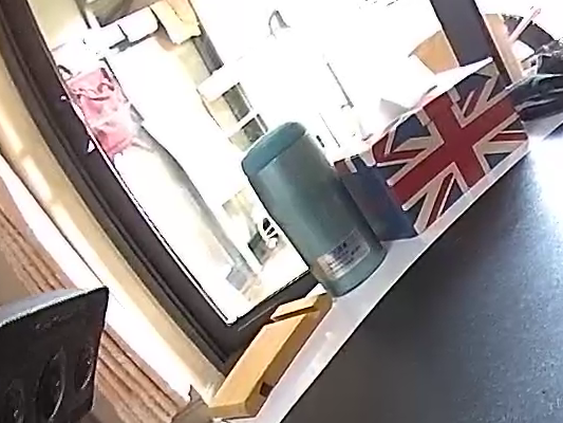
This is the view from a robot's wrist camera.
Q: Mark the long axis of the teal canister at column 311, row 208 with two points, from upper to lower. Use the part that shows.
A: column 263, row 135 and column 363, row 281
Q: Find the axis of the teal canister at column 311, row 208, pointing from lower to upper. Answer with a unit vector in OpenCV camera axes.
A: x=-0.62, y=-0.77, z=-0.14
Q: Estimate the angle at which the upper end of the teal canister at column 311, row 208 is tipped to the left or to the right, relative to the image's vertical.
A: 35 degrees left
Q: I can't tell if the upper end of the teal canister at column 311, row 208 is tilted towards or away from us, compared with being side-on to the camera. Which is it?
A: towards
